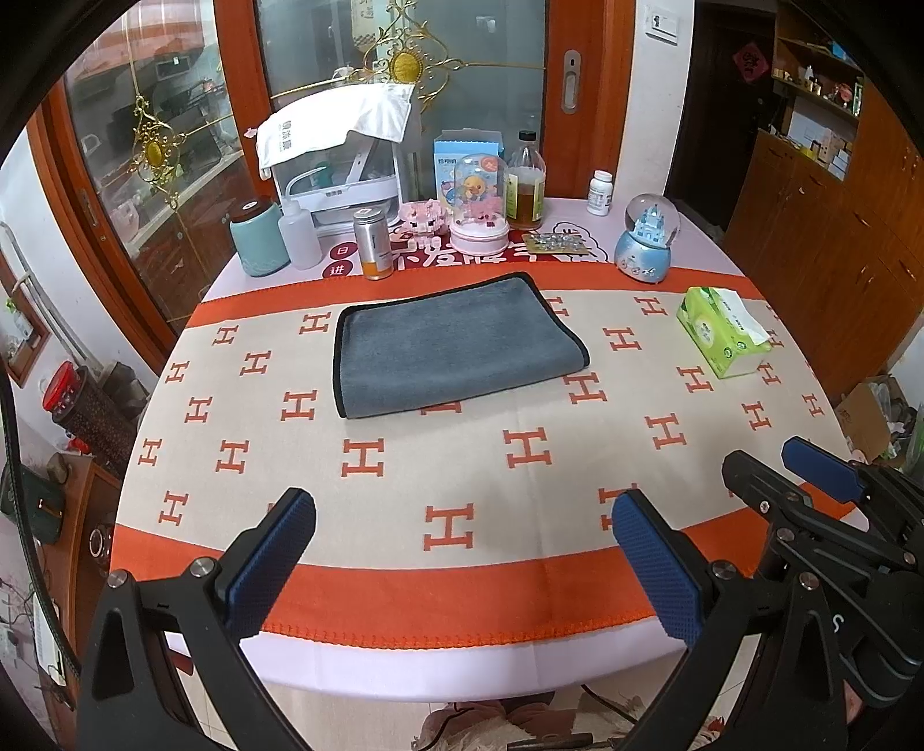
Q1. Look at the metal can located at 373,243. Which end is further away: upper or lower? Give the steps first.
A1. Ends: upper 368,207; lower 378,279
Axis, lower to upper (right, down, forward): [-0.01, -0.72, -0.69]
Result: lower

